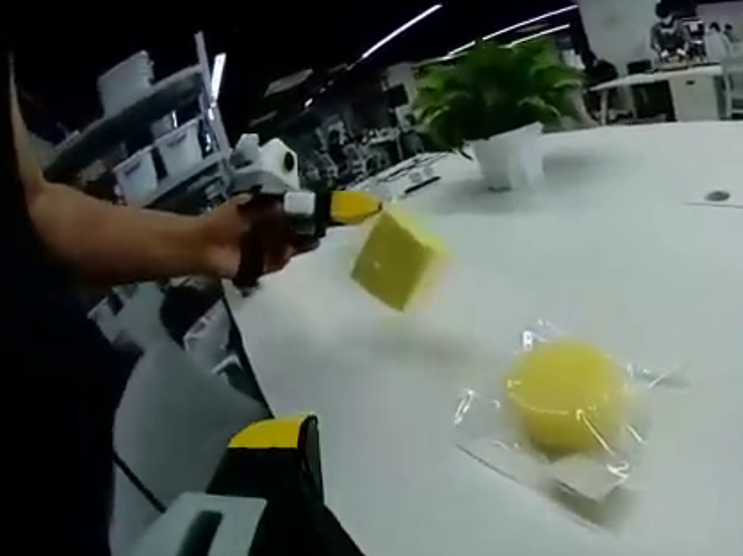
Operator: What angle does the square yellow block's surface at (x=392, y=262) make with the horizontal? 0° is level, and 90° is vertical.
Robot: 67 deg
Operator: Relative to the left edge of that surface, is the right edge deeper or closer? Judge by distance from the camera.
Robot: closer
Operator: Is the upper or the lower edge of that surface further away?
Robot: lower
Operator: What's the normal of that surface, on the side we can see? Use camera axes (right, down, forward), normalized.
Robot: [-0.56, 0.17, -0.81]
